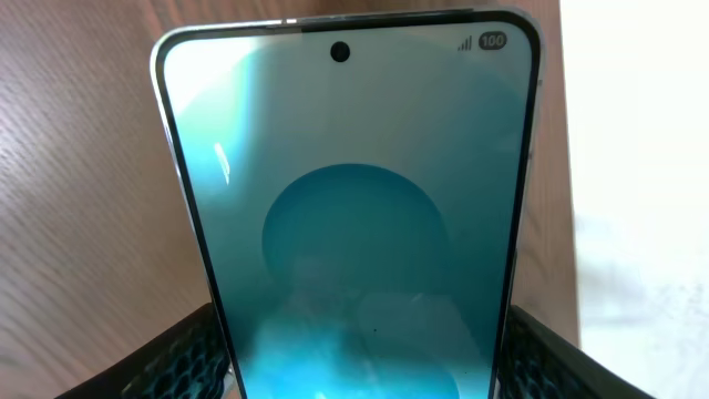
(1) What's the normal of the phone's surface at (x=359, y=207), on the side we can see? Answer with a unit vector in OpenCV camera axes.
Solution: (-0.04, 0.37, -0.93)
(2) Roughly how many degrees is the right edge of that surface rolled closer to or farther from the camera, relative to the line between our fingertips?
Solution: Closer by 2 degrees.
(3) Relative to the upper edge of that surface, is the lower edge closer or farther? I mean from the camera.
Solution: Farther.
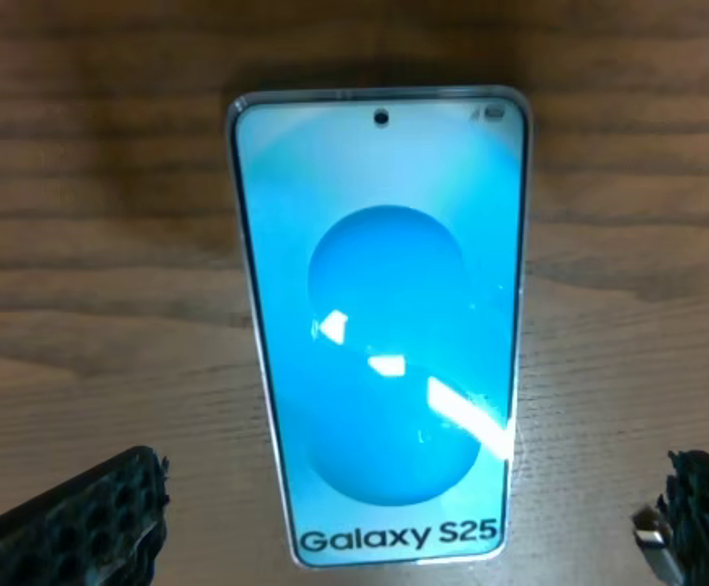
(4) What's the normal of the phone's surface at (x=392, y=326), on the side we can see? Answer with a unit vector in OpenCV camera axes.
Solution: (-0.03, 0.38, -0.92)
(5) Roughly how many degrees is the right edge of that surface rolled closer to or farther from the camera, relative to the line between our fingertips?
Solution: Farther by 5 degrees.
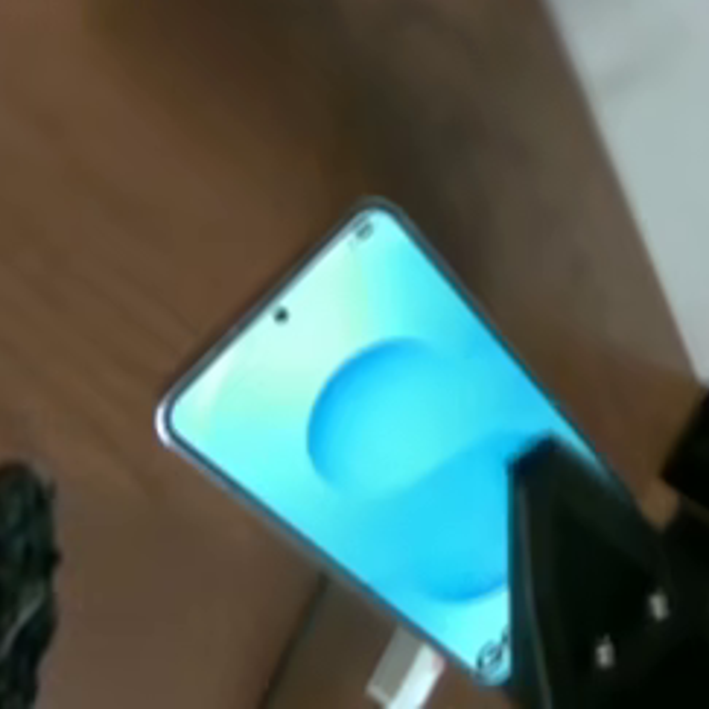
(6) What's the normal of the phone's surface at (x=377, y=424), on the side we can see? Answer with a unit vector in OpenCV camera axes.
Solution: (0.42, 0.40, -0.82)
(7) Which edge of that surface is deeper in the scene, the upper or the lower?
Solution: Lower.
